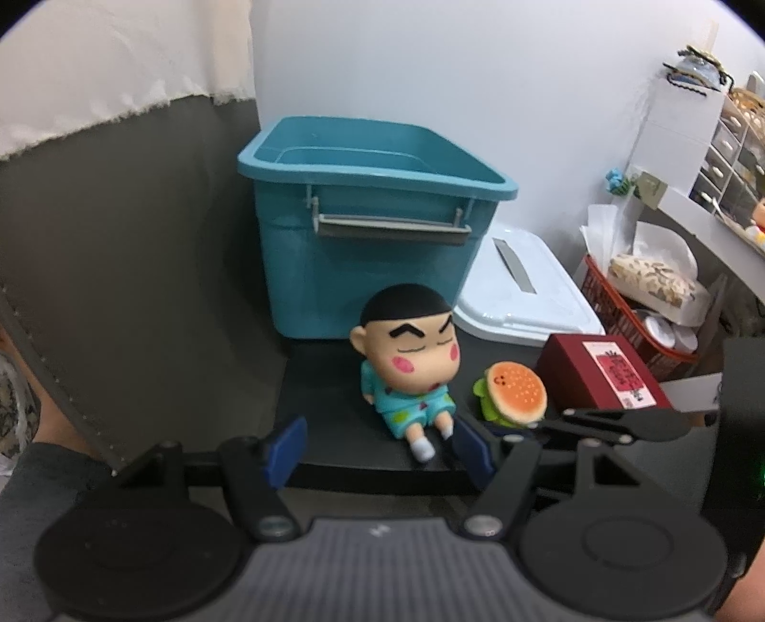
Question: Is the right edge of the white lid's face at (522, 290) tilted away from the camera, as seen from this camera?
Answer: yes

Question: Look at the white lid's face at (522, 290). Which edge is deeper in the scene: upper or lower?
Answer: the upper edge

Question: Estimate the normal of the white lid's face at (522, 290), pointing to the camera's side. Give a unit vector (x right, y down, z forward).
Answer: x=0.14, y=-0.78, z=-0.61

